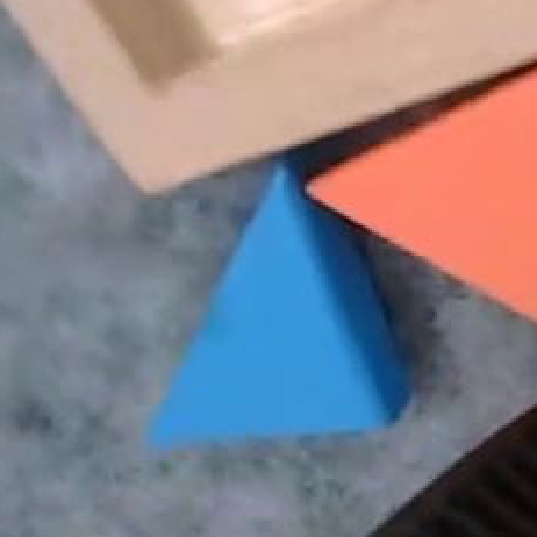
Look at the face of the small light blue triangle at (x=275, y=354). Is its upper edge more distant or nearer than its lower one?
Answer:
Nearer
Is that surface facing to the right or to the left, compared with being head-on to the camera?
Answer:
To the left
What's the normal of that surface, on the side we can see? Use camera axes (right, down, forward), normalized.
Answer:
x=-0.49, y=0.45, z=-0.74
